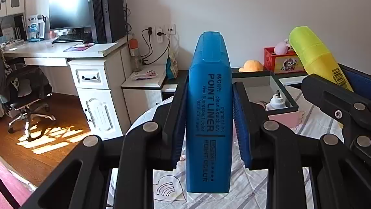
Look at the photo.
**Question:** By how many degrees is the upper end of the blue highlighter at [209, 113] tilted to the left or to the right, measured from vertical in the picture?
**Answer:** 2 degrees to the right.

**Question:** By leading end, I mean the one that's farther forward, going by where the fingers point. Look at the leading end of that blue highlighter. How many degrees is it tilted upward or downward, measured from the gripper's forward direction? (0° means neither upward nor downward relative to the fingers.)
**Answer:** 43 degrees upward.

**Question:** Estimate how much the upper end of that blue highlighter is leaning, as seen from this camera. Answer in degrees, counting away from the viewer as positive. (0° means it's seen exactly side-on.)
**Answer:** 11

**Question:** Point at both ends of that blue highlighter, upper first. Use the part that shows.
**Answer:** [212, 31] and [206, 193]

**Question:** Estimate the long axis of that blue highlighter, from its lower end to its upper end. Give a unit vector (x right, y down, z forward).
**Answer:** [0.08, -0.98, 0.20]

